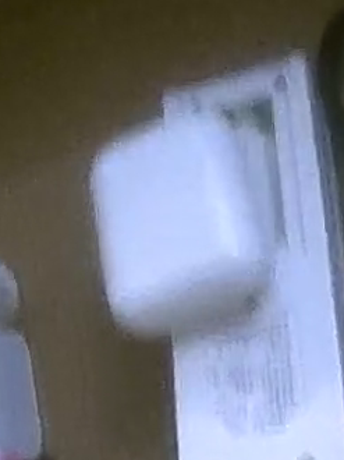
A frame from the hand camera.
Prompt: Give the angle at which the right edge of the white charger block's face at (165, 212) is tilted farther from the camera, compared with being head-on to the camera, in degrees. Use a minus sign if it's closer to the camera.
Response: -29

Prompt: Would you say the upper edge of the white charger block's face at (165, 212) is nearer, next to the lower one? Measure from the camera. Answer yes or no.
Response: No.

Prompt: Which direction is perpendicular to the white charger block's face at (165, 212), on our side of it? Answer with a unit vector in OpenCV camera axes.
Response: (-0.43, -0.42, -0.80)

